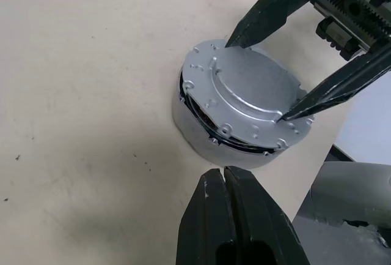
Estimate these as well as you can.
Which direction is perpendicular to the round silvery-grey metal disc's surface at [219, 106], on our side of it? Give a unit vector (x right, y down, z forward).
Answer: [0.23, -0.47, -0.85]
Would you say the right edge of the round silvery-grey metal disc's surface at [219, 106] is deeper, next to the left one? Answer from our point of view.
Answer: yes
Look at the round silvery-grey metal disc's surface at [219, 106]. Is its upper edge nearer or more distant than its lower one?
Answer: more distant
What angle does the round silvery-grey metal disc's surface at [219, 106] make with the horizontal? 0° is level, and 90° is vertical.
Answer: 4 degrees
